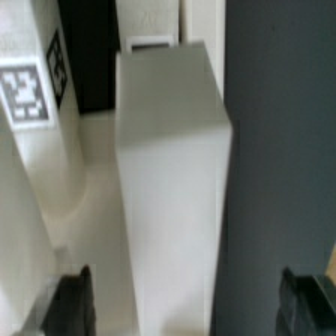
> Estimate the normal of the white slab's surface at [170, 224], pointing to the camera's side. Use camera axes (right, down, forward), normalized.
[0.12, 0.66, -0.74]
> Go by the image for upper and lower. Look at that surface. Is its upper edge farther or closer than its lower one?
closer
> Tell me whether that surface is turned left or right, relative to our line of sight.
right
